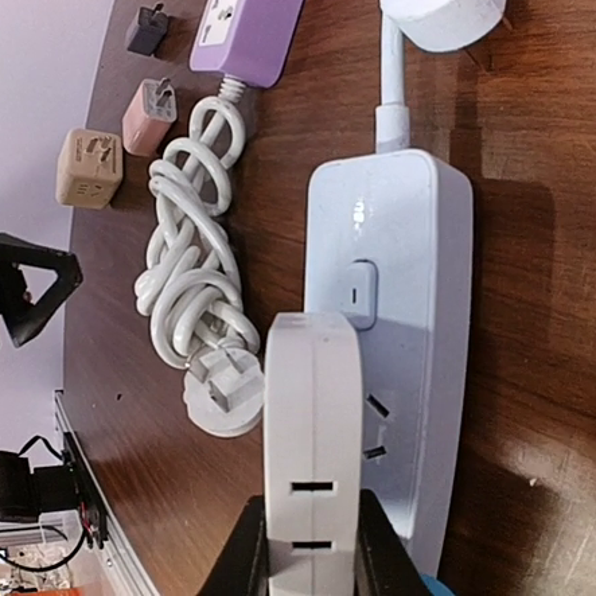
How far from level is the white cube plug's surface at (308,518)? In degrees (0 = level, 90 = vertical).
51°

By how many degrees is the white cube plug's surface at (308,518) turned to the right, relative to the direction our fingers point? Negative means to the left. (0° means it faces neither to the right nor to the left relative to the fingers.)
1

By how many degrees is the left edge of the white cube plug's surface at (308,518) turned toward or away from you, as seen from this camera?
2° toward me

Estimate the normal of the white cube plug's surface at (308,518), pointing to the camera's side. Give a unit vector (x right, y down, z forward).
(0.00, 0.04, -1.00)

